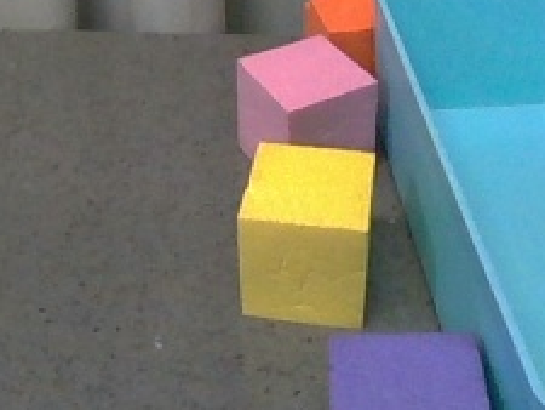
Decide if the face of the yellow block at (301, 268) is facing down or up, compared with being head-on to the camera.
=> Down
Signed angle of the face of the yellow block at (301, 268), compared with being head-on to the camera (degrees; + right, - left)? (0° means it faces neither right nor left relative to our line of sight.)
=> -11
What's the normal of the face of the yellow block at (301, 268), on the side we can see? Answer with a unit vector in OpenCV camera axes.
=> (-0.16, 0.65, -0.74)
